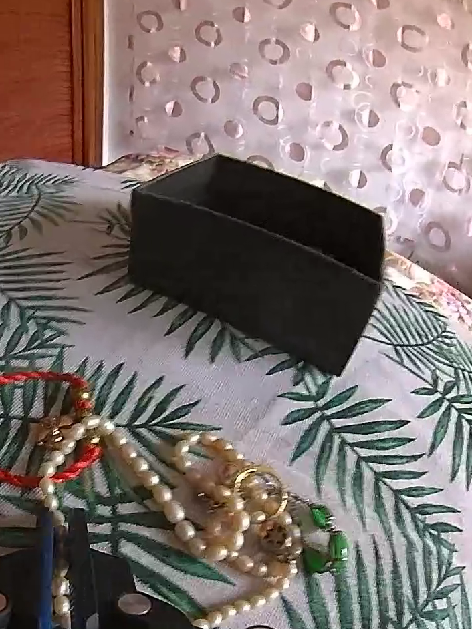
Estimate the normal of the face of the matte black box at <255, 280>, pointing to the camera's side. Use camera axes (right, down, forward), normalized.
[-0.34, 0.47, -0.82]
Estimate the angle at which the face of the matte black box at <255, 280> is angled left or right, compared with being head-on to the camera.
19 deg left
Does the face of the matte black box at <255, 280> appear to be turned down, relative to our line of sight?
Yes
